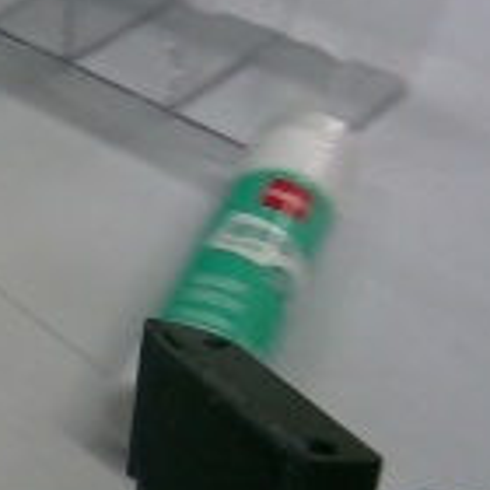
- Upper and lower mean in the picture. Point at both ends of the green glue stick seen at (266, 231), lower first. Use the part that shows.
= (215, 338) and (321, 115)
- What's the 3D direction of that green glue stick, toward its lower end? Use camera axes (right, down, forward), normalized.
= (-0.27, 0.62, -0.74)
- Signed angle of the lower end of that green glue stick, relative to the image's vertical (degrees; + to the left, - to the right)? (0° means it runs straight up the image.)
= 25
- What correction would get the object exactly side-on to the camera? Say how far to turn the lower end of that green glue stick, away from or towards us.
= turn it 50 degrees away from us
